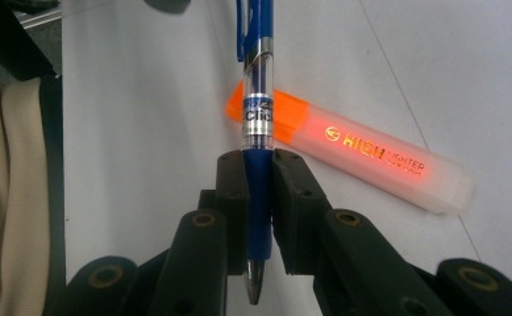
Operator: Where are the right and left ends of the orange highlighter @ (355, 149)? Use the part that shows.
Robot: (470, 198) and (265, 111)
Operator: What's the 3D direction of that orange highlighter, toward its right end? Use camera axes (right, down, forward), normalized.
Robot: (0.88, 0.42, -0.21)
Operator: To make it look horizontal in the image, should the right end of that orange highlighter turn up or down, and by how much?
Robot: Turn it 23° up
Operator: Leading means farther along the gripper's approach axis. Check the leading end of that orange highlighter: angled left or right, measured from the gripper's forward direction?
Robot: Left
